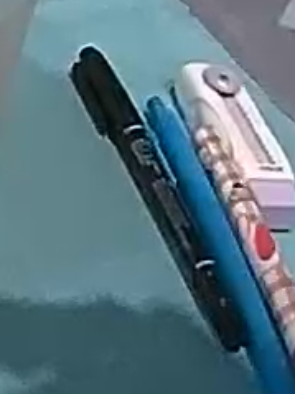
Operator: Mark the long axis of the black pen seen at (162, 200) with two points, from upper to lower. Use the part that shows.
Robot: (78, 51) and (237, 352)
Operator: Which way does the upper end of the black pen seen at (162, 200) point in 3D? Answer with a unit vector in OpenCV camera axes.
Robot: [-0.39, -0.70, 0.60]
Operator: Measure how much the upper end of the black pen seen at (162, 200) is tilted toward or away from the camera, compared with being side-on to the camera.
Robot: 37° away from the camera
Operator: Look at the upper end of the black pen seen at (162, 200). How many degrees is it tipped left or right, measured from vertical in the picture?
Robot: 28° left
